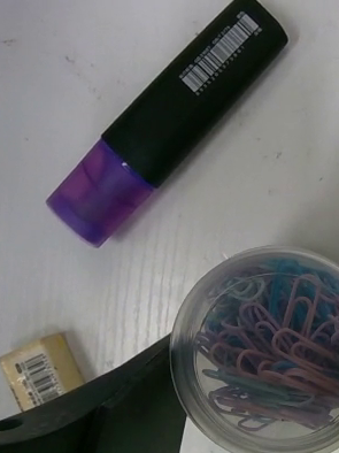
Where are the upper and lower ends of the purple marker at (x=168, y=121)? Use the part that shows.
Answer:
(x=268, y=11) and (x=72, y=229)
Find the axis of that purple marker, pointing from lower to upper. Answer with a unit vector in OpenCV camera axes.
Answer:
(0.65, -0.74, -0.17)
